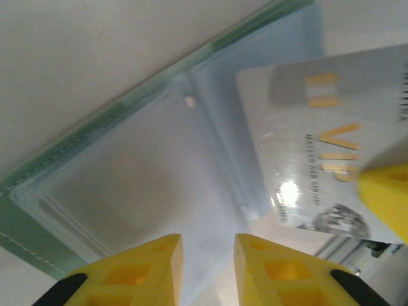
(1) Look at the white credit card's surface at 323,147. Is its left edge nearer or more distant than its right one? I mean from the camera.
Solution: More distant.
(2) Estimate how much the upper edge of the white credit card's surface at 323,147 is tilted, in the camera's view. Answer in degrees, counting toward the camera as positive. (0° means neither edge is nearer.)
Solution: 33
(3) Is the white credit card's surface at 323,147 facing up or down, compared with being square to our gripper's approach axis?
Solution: Down.
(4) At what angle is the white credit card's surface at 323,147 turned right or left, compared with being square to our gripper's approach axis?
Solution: Left by 33 deg.
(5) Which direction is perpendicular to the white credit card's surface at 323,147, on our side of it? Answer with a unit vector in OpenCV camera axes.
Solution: x=-0.53, y=0.55, z=-0.65
